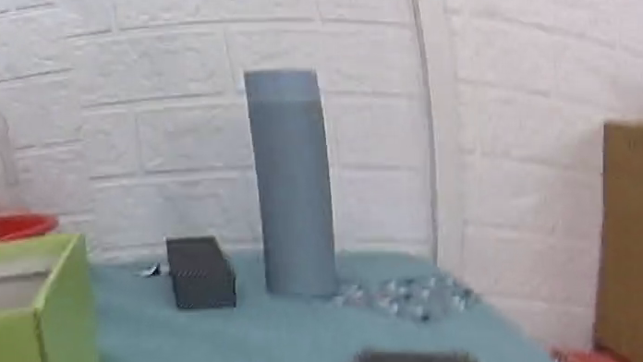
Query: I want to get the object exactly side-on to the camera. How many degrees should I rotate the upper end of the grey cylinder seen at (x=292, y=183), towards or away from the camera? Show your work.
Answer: Ends: upper (x=279, y=69); lower (x=300, y=298)
Axis, lower to upper (right, down, forward): [-0.03, -1.00, -0.10]
Result: turn it 6° away from the camera
